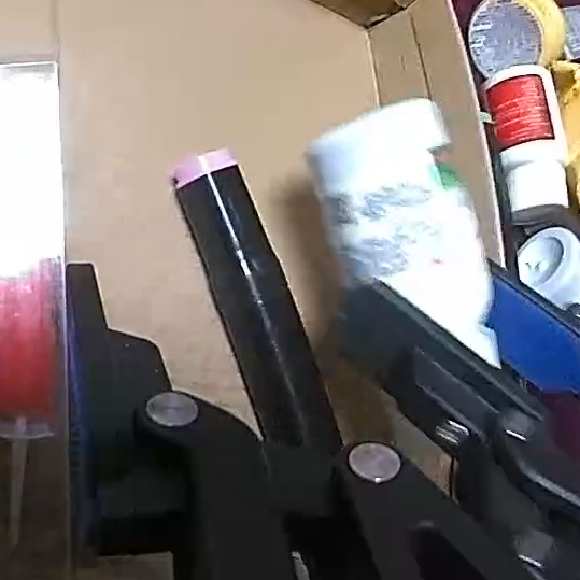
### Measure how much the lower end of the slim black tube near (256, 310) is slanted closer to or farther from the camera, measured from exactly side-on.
Farther by 5°

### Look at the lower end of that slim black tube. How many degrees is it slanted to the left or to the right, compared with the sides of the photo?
Right by 20°

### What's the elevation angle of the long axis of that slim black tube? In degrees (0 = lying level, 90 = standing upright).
1°

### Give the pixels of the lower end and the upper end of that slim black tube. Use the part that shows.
(309, 464) and (197, 156)

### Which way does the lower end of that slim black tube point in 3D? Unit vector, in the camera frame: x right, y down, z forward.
[0.36, 0.93, 0.08]

